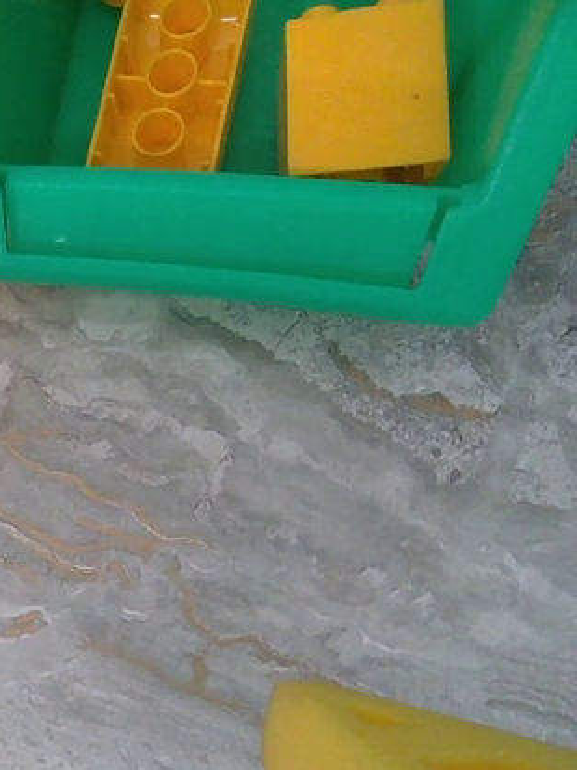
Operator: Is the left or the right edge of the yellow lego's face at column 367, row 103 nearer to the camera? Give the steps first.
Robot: Normal (right, down, forward): x=0.08, y=-0.21, z=-0.97
Result: The left edge
